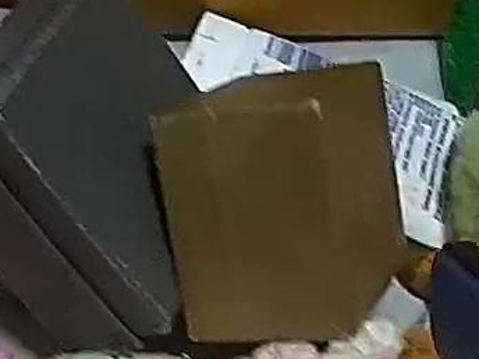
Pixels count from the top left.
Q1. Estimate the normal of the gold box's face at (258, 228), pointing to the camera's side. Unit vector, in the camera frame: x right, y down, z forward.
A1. [-0.24, 0.19, -0.95]

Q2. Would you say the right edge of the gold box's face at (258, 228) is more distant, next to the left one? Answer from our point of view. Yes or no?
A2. No

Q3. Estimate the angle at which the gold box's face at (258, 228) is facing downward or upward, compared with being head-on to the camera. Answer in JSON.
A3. {"direction": "down", "degrees": 14}

